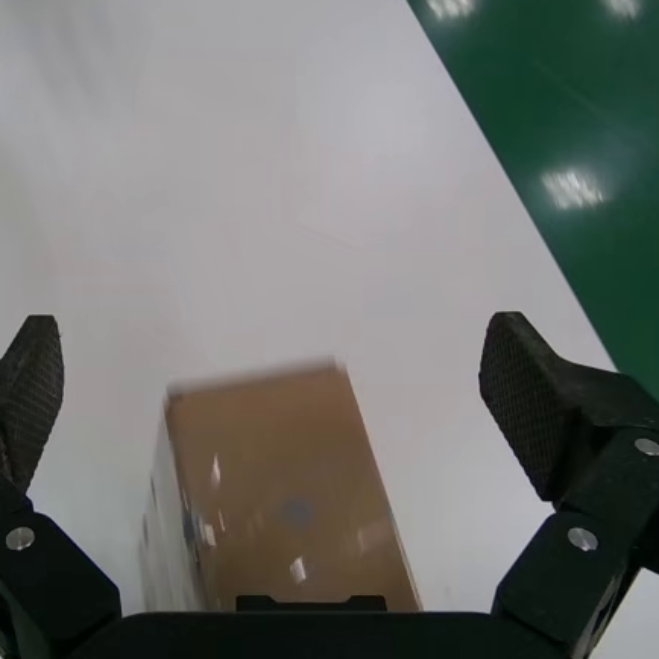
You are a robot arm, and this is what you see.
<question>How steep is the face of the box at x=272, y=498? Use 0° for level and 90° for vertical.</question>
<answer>1 deg</answer>
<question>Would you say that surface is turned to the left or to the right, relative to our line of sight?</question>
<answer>right</answer>
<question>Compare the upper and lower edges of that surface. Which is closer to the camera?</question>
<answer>lower</answer>
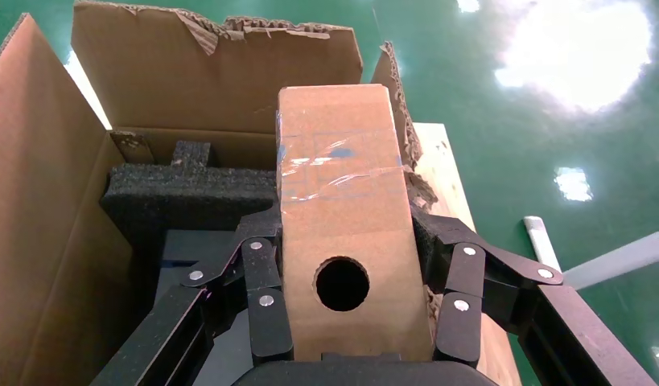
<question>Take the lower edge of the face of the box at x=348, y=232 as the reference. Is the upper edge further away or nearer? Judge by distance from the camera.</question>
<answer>further away</answer>
